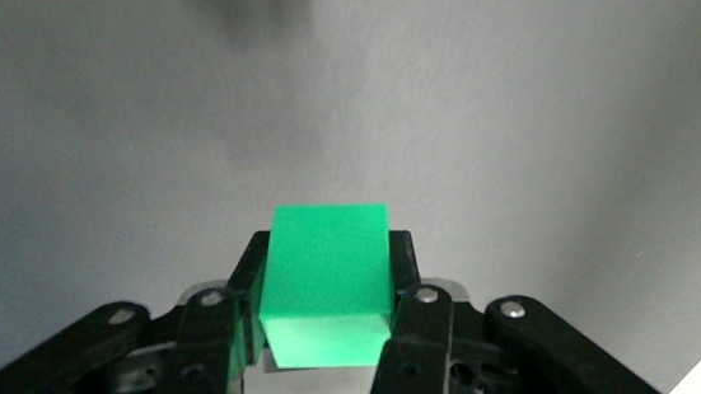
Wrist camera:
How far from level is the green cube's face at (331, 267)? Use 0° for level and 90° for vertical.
88°
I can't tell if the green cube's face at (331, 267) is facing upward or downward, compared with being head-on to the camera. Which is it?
Up
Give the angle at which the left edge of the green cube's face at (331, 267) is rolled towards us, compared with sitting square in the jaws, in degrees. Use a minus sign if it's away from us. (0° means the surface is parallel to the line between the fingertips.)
1
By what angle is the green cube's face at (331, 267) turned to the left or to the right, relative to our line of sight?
3° left
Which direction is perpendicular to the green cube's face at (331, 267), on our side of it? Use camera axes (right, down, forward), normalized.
(-0.01, -0.62, -0.78)
